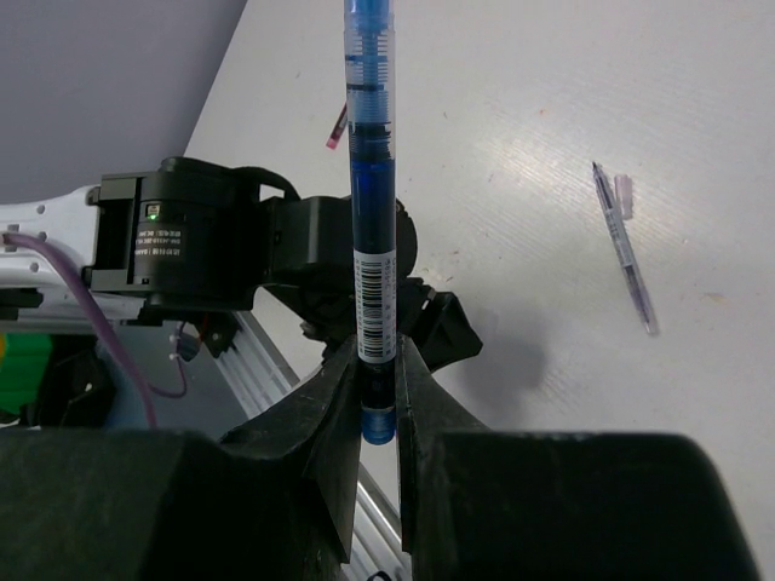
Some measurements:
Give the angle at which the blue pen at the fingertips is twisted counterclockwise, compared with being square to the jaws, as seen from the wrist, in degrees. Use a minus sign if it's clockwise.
0
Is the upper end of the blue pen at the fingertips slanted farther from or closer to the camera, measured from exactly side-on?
closer
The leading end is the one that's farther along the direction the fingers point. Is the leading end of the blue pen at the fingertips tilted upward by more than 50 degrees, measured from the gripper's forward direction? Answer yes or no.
yes
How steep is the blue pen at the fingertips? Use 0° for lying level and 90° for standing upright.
27 degrees
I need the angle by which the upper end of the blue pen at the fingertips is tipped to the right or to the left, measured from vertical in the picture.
left by 1 degree
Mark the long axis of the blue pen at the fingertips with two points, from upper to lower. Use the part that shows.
(369,0) and (380,443)
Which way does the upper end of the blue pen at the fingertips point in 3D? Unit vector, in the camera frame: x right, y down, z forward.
[-0.01, -0.88, -0.48]
